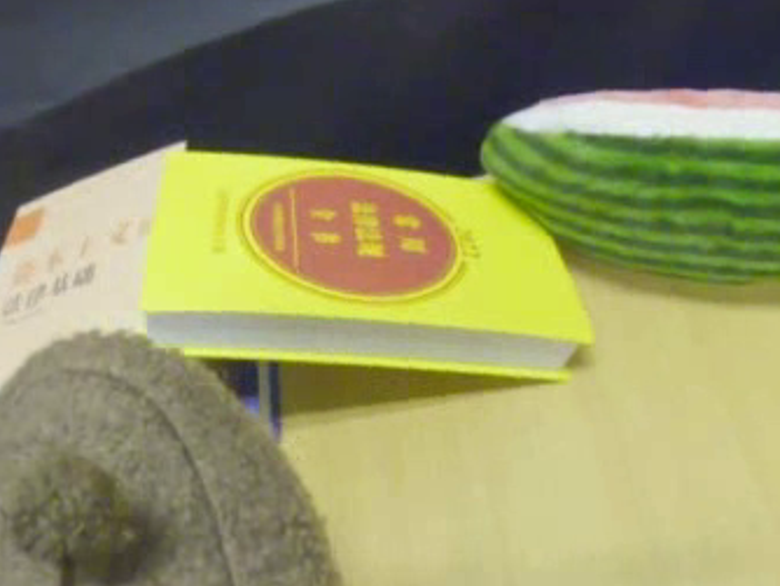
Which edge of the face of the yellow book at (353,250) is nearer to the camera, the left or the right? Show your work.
Normal (right, down, forward): x=0.23, y=-0.71, z=-0.66
Result: Left
